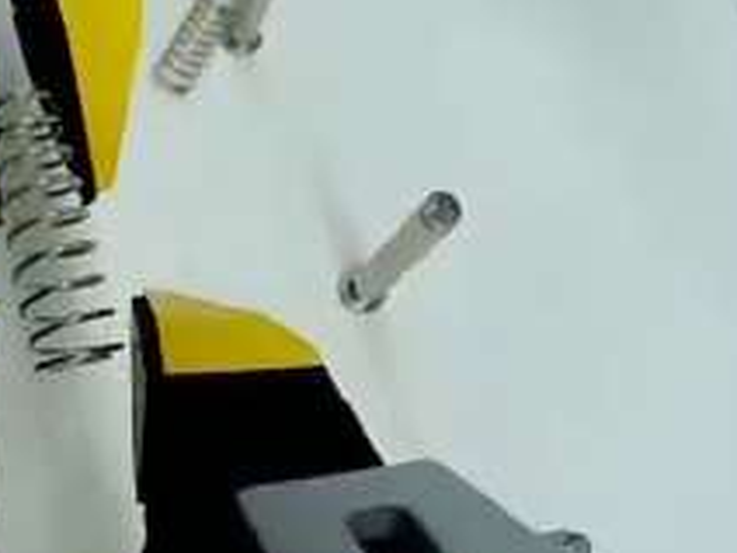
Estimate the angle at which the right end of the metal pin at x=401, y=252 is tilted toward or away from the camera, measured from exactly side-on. 54 deg toward the camera.
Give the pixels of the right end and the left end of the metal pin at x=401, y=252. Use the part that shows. x=455, y=198 and x=345, y=303
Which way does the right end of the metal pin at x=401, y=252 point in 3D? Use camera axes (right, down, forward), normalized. (0.41, -0.38, -0.83)
